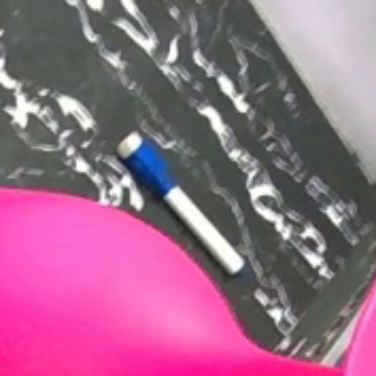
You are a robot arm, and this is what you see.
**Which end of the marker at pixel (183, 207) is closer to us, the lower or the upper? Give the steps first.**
Ends: lower (240, 271); upper (123, 139)
Axis, upper to lower (right, down, forward): x=0.66, y=0.71, z=0.25
Result: Upper.

